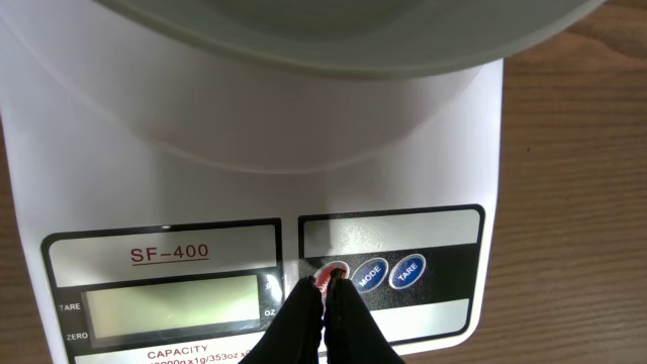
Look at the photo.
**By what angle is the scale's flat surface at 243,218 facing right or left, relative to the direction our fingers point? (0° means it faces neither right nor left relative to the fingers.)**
Right by 12 degrees

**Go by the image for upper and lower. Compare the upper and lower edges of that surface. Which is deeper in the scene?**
Lower

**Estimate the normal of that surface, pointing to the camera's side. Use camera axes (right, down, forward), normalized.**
[0.19, 0.23, -0.95]

